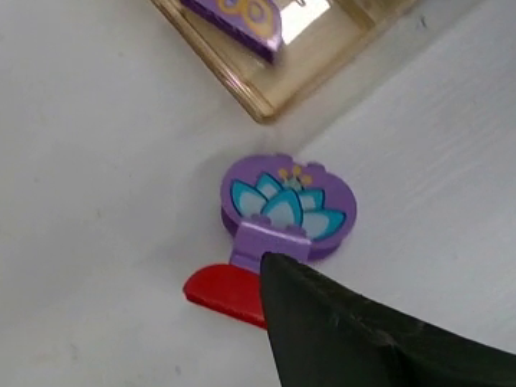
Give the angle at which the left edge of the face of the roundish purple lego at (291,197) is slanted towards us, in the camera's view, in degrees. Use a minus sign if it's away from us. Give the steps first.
Normal (right, down, forward): [0.05, -0.32, -0.94]
Result: 6

